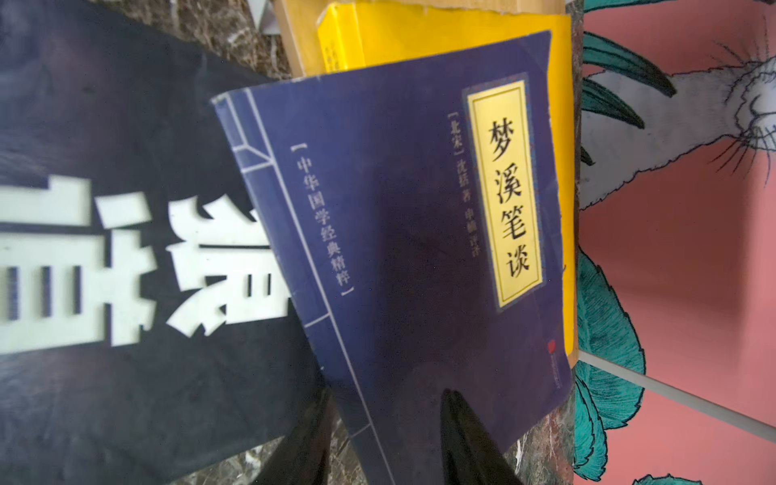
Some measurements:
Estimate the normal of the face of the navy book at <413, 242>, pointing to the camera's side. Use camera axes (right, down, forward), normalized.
[0.48, 0.12, -0.87]

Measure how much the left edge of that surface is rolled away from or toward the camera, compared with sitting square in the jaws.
27° toward

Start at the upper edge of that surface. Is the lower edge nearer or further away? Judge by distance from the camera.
further away

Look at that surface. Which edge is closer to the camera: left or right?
left

